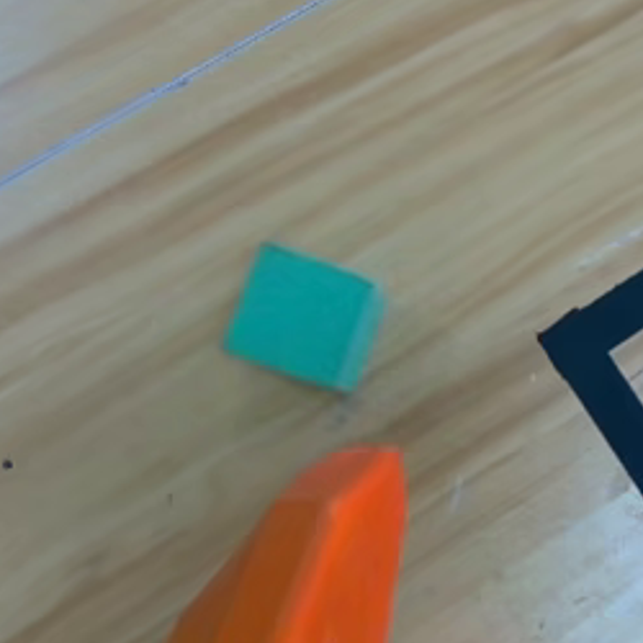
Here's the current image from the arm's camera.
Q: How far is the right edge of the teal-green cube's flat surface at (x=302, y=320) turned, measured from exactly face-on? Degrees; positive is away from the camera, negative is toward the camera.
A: -10
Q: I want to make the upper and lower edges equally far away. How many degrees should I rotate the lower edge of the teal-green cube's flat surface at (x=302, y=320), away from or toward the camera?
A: Turn it away from the camera by 8°.
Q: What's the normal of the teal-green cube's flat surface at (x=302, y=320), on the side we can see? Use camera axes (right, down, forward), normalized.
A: [-0.16, -0.13, -0.98]
